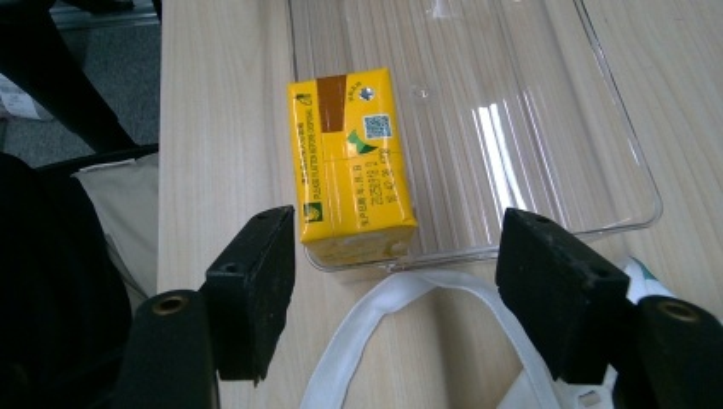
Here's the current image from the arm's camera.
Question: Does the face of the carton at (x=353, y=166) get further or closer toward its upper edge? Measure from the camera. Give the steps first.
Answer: Normal (right, down, forward): [-0.06, -0.28, -0.96]
Result: further

